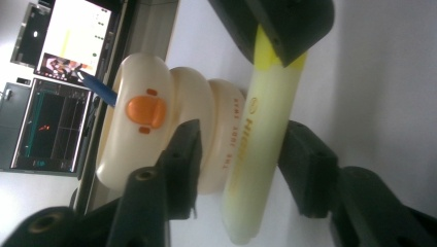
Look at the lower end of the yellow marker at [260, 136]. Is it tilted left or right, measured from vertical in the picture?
Left.
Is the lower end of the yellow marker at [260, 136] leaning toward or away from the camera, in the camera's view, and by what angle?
Away by 14 deg.
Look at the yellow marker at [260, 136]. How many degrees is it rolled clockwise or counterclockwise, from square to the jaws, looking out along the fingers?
Clockwise by 11 deg.
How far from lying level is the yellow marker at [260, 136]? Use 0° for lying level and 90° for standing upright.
8 deg.
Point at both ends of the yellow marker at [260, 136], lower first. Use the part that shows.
[235, 243] and [284, 30]
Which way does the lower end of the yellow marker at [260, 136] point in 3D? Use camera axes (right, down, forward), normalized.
(-0.18, 0.97, 0.19)
